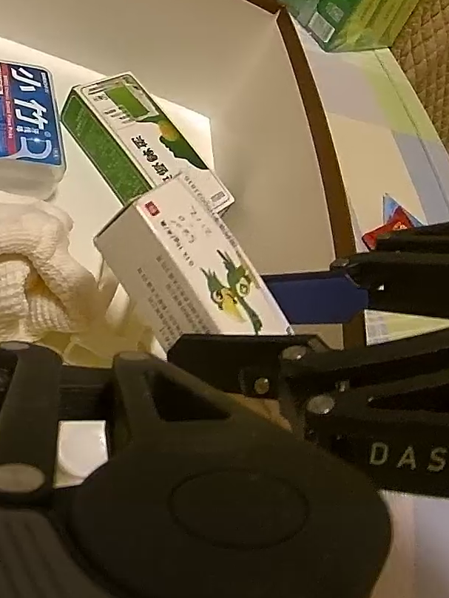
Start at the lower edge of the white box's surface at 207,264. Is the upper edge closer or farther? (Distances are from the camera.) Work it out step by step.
Normal (right, down, forward): [0.68, -0.41, -0.61]
Result: farther
